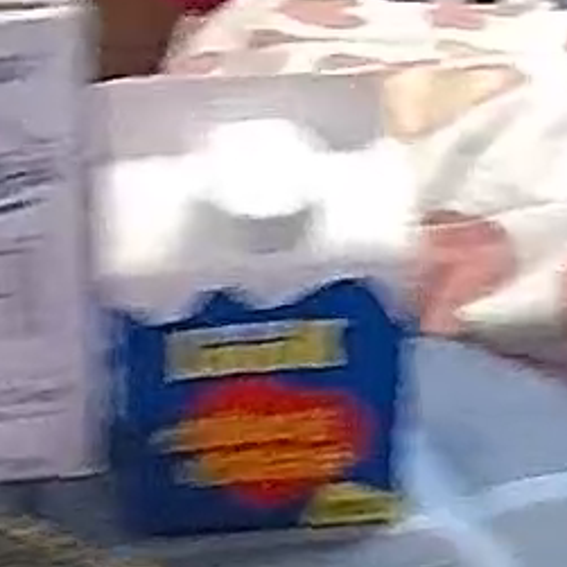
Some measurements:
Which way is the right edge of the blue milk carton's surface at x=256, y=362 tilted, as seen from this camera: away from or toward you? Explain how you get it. Normal (right, down, forward): (0.17, 0.43, -0.89)
Result: away from me
